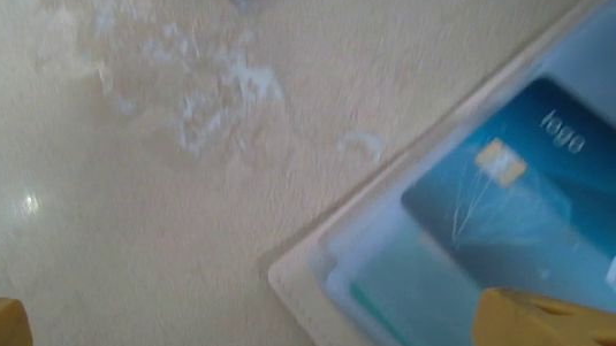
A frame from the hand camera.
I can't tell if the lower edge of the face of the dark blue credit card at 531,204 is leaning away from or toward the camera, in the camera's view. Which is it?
toward the camera
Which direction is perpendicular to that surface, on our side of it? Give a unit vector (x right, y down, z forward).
(-0.17, -0.24, -0.96)
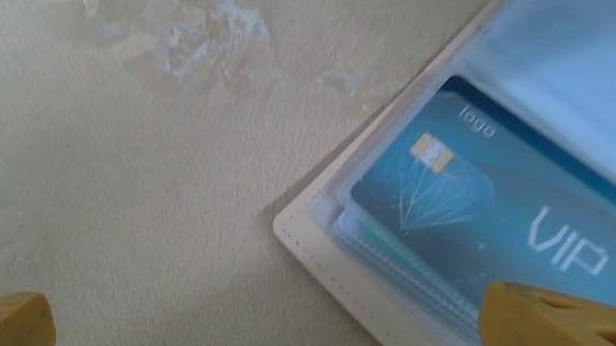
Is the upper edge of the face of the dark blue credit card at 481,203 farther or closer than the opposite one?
farther
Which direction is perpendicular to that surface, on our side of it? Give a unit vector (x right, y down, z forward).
(0.05, -0.23, -0.97)
